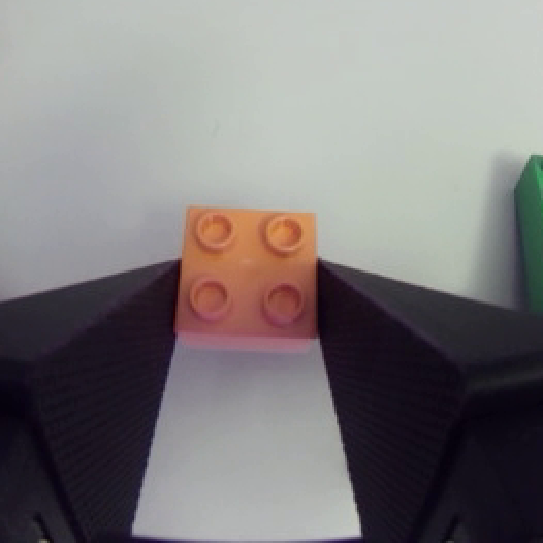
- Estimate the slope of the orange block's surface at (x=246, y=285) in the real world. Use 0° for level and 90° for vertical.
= 8°
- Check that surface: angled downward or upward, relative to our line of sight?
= Upward
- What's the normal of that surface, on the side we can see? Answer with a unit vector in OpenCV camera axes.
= [0.02, -0.18, -0.98]
